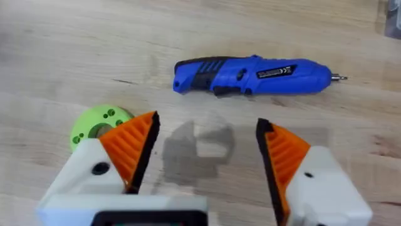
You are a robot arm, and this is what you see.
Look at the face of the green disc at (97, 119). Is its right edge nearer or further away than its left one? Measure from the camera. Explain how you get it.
Normal (right, down, forward): x=-0.07, y=-0.18, z=-0.98
Result: nearer
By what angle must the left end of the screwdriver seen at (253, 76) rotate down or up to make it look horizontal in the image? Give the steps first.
Ends: left (173, 72); right (347, 80)
Result: turn it down by 3 deg
